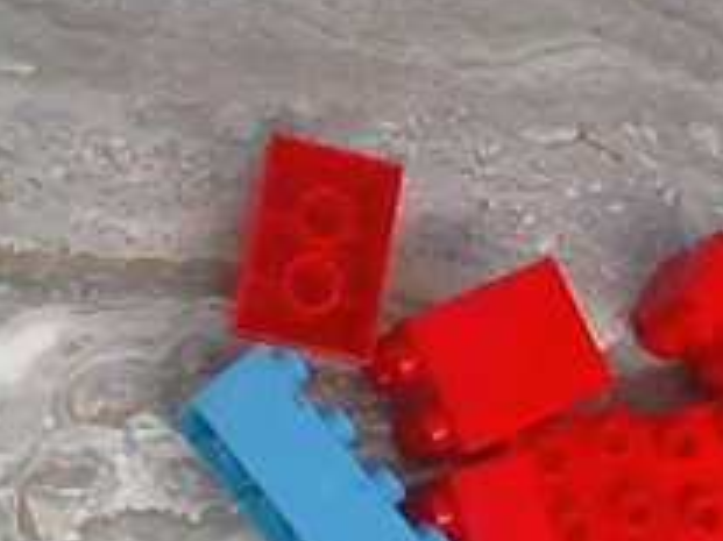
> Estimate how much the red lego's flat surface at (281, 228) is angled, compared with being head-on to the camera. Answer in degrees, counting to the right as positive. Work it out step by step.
Normal (right, down, forward): (0.28, -0.19, -0.94)
Result: 13
